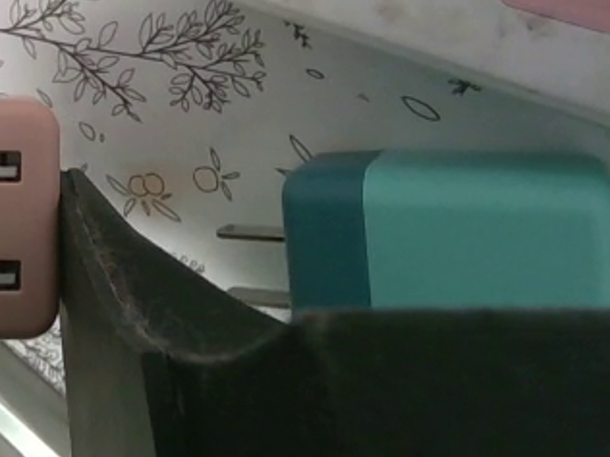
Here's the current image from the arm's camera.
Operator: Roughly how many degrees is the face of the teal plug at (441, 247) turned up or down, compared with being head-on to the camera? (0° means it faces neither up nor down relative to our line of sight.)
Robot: 12° down
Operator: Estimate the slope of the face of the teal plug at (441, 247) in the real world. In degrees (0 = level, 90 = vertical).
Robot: 5°
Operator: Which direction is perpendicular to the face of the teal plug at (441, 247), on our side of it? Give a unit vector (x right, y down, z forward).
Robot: (-0.25, 0.19, -0.95)
